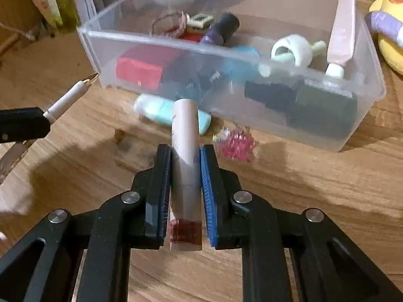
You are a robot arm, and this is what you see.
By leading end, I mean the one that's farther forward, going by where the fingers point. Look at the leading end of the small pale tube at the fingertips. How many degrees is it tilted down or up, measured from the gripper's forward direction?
up by 39°

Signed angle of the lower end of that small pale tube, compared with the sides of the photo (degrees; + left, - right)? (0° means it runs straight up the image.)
0

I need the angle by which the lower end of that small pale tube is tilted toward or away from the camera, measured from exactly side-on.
toward the camera by 18°

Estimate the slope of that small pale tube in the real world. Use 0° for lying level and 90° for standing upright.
9°

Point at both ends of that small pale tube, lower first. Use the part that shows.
<186, 250> and <184, 99>

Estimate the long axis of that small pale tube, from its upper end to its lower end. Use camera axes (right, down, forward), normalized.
x=0.04, y=0.92, z=-0.38

